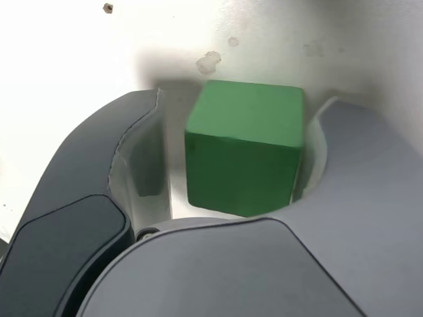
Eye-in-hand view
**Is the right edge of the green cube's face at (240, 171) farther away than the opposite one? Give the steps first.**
Normal (right, down, forward): (-0.24, 0.61, -0.75)
Result: Nope

